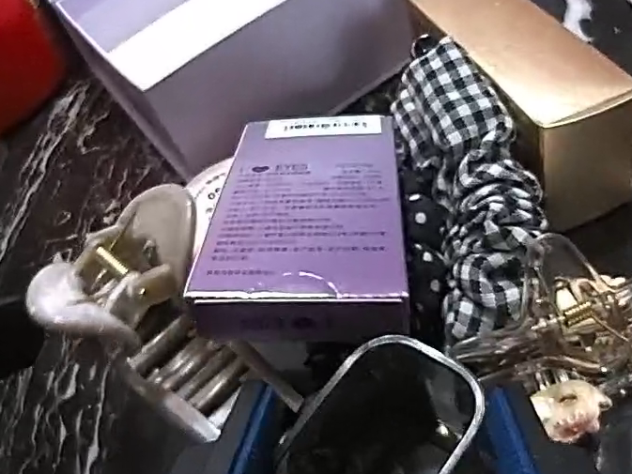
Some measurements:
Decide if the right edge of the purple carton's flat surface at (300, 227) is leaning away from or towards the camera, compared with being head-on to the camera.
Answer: towards
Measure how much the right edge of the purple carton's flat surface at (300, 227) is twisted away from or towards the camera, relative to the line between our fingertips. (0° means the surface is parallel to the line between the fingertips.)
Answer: 0 degrees
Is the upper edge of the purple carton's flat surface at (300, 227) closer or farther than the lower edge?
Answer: farther
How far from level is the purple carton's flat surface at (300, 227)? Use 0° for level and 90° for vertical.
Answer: 19 degrees
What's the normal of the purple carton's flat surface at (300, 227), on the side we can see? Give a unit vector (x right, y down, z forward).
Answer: x=-0.07, y=-0.79, z=-0.60
